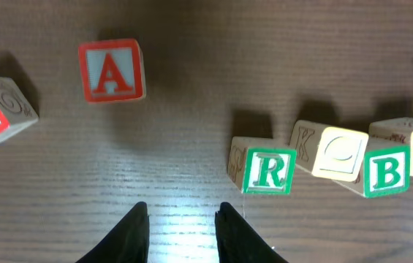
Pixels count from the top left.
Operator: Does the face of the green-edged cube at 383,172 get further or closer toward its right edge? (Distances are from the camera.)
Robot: Further
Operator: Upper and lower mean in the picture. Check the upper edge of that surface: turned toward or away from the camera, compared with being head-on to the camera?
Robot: Toward the camera
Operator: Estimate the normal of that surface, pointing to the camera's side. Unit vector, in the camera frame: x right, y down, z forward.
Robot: [0.18, 0.12, -0.98]
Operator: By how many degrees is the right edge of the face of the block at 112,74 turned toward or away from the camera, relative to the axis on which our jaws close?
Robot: 5 deg away from the camera
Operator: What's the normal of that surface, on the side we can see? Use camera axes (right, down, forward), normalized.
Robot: [0.19, 0.17, -0.97]
